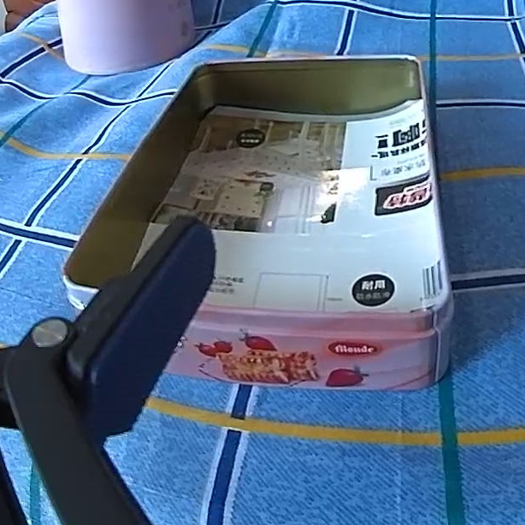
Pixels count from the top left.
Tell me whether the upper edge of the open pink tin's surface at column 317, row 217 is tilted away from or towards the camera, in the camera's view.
Away
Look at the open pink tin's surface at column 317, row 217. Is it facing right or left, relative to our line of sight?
Left
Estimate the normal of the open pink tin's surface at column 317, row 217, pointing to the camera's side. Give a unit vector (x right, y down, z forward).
x=-0.20, y=-0.67, z=-0.72
